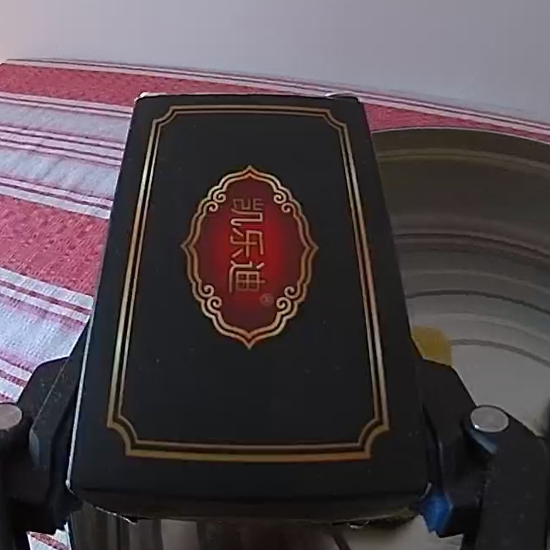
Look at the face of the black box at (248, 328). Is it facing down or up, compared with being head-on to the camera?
up
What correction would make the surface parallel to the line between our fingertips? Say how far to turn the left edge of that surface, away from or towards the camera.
0°
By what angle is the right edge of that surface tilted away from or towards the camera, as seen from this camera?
1° away from the camera
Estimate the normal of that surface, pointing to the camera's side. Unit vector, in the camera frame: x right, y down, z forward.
[0.06, -0.48, -0.87]
